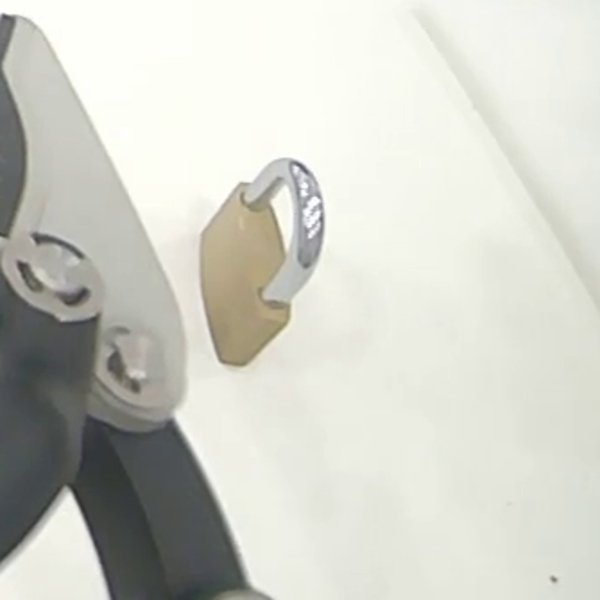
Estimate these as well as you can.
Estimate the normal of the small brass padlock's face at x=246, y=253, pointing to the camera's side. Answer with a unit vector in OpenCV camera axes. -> x=-0.88, y=-0.09, z=-0.47
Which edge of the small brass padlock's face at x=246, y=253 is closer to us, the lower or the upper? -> Lower.
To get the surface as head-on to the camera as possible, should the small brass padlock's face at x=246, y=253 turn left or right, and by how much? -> Turn it right by 64 degrees.
